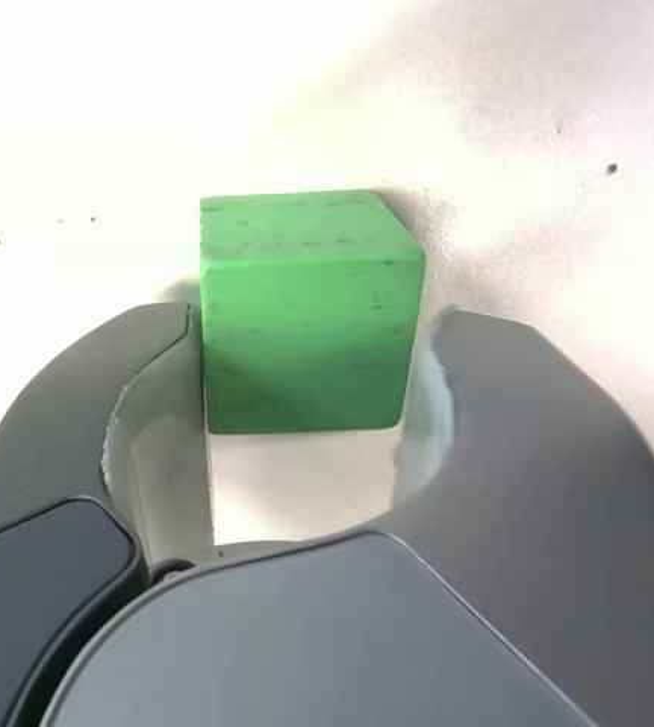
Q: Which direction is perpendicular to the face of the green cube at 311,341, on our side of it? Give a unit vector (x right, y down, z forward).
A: [0.18, 0.43, -0.89]
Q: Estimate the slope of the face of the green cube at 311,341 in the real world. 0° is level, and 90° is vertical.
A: 6 degrees
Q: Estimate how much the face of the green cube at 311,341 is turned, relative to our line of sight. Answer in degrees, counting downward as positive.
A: 24
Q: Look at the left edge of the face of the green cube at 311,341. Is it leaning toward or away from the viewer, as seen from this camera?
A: Toward
